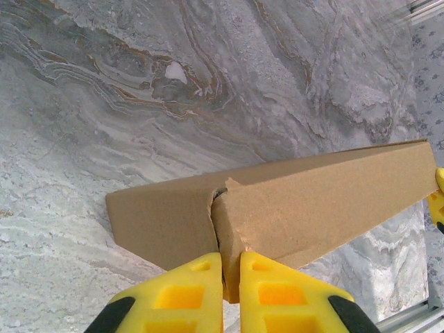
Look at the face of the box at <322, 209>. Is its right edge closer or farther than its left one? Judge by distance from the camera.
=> farther
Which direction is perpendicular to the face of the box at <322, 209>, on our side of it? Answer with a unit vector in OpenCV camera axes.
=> (0.56, -0.16, -0.81)
